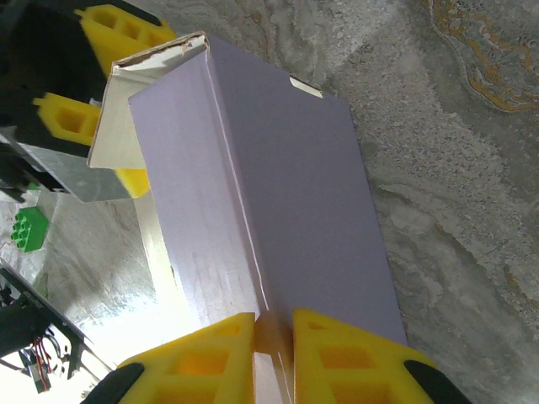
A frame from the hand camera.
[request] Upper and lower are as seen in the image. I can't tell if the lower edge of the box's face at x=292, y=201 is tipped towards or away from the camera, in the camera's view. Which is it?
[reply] Towards
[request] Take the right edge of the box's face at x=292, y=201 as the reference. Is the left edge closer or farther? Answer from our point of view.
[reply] Closer
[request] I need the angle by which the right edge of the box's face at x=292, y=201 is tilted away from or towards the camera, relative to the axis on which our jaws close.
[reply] 57 deg away
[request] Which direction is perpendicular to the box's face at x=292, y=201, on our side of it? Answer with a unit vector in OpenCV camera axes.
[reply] [0.83, -0.21, -0.52]
